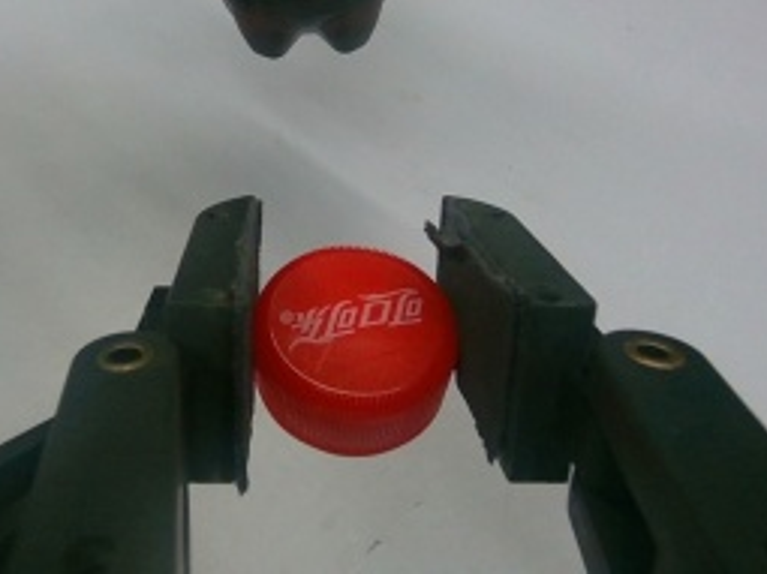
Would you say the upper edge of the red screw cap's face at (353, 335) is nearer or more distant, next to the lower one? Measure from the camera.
more distant
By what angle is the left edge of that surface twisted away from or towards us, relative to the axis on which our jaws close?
0°
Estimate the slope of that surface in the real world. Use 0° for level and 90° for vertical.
10°
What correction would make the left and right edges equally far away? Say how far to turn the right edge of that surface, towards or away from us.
turn it towards us by 6°
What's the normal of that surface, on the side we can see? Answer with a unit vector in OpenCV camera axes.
(0.12, -0.62, -0.78)
